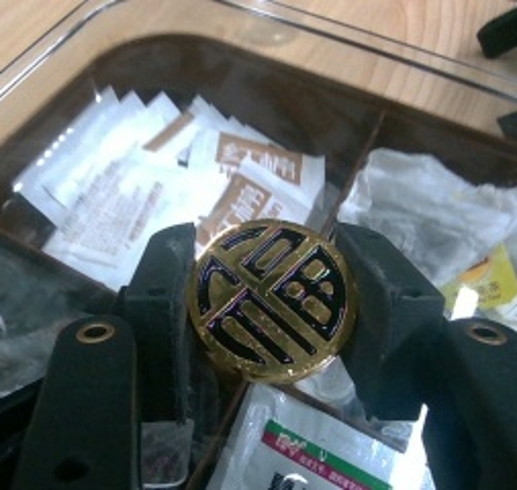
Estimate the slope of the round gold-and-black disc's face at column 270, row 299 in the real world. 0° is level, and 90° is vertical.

6°.

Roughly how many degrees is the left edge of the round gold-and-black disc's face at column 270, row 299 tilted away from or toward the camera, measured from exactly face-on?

0°.

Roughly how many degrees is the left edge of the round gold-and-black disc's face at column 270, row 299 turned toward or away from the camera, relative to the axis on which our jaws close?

6° away from the camera.

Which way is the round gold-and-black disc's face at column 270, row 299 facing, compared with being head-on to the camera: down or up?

Up.

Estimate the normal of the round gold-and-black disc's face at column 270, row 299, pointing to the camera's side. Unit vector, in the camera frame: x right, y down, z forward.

[-0.03, -0.45, -0.89]

